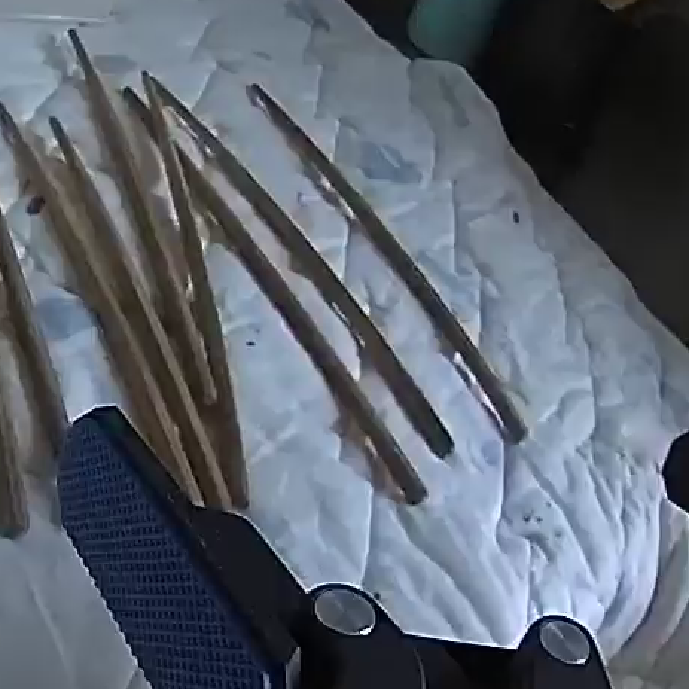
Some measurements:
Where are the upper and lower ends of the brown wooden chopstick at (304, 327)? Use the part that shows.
(175, 157) and (418, 505)

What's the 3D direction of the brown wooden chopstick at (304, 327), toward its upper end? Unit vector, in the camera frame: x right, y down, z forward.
[-0.57, -0.72, 0.39]

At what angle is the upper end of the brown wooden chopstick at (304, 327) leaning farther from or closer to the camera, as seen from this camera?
Farther by 27 degrees.

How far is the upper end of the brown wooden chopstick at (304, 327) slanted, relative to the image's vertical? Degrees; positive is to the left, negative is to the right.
35

